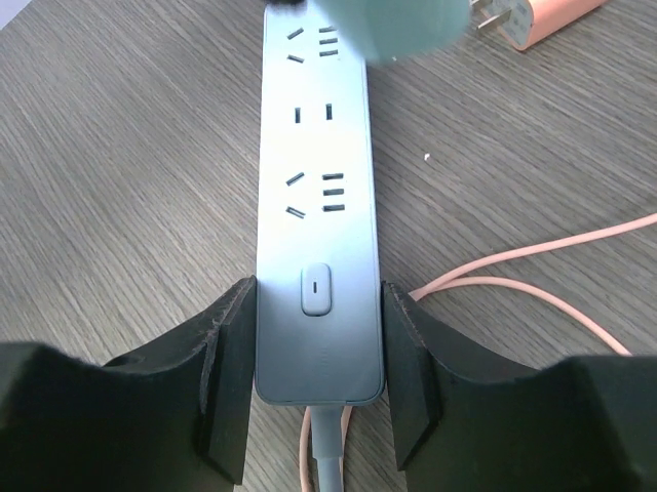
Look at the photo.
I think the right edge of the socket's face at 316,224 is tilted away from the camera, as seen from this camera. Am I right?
No
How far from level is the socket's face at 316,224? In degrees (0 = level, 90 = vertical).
6 degrees
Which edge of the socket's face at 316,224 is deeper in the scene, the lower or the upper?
The upper edge
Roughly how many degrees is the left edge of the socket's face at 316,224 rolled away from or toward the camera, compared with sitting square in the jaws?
Away from the camera by 8 degrees
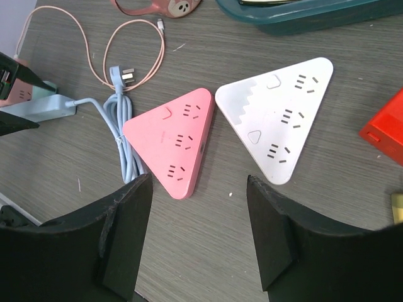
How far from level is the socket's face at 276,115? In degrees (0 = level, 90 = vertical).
10 degrees
